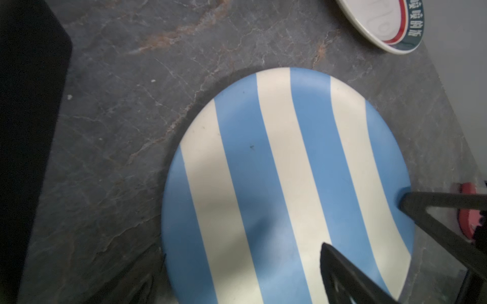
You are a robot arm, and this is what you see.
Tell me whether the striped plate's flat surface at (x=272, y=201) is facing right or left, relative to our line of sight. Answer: Right
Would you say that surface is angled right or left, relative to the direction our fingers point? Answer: Right
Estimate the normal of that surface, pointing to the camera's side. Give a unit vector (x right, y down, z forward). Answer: (0.31, -0.15, -0.94)
